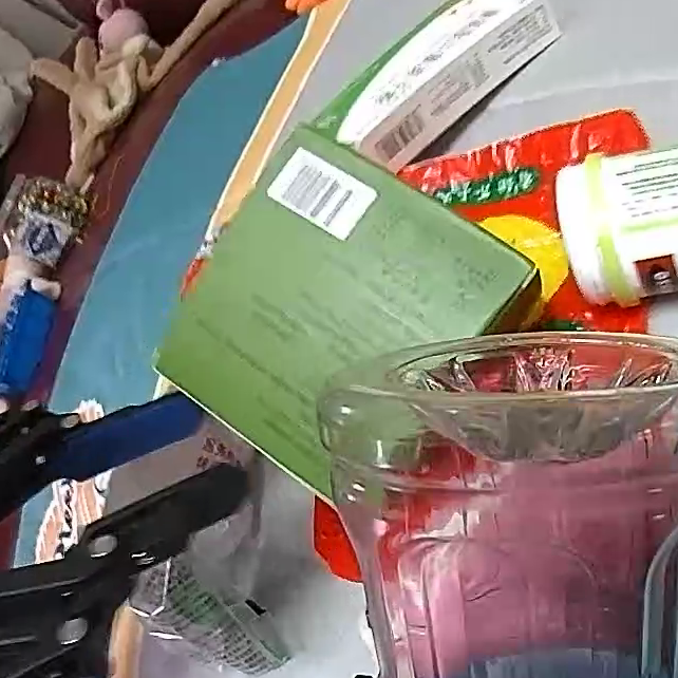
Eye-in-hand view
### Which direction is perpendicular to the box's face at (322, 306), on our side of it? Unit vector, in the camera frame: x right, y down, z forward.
x=-0.44, y=-0.07, z=-0.89

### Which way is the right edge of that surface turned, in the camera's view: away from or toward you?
Toward

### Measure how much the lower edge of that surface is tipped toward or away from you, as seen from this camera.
8° toward

